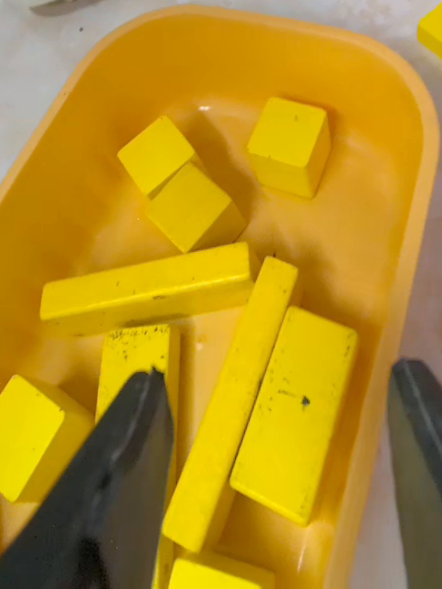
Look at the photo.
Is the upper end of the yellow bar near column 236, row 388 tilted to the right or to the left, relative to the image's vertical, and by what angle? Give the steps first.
Ends: upper column 281, row 260; lower column 182, row 546
Result: 19° to the right
